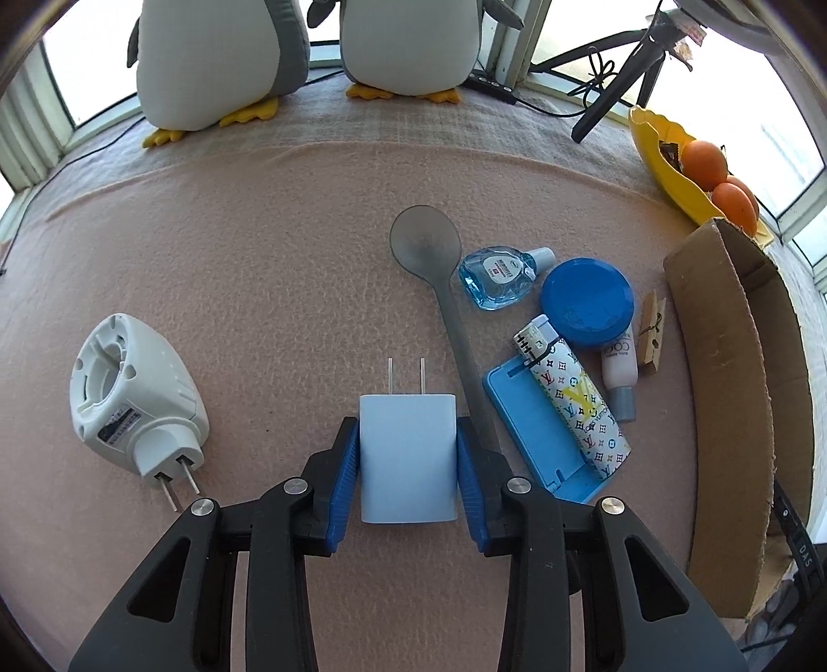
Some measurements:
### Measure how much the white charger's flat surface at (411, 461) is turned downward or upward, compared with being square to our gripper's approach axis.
Upward by 32 degrees.

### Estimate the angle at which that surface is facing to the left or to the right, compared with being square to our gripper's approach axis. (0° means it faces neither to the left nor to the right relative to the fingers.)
0 degrees.

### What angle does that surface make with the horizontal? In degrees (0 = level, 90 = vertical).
6 degrees.

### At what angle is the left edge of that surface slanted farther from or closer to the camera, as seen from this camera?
Closer to the camera by 2 degrees.

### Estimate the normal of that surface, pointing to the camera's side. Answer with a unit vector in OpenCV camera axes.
(0.04, -0.30, -0.95)

